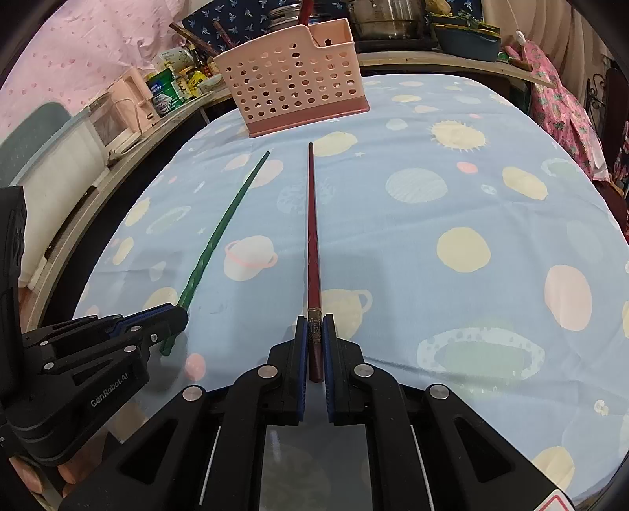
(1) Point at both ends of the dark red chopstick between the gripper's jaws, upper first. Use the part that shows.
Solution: (x=310, y=142) and (x=315, y=382)
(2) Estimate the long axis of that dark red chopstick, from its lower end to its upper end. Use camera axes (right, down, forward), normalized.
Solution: x=-0.02, y=-0.77, z=0.64
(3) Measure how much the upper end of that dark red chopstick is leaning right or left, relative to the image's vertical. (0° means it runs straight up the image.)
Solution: 1° left.
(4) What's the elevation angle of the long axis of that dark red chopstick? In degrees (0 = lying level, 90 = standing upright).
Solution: 1°.
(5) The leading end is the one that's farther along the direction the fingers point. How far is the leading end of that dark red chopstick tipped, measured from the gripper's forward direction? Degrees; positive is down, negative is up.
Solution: -38
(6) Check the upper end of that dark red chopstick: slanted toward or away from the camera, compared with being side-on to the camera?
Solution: Away.
